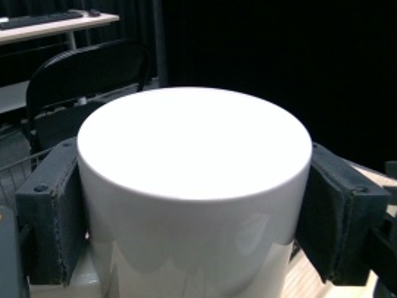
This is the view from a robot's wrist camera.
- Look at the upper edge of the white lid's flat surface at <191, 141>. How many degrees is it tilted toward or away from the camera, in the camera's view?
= 58 degrees away from the camera
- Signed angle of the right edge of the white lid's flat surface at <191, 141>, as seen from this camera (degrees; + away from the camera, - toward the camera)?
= 6
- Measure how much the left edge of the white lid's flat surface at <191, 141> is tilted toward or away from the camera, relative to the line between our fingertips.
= 0 degrees
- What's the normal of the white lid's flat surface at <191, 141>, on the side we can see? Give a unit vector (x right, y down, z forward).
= x=0.07, y=-0.83, z=-0.55
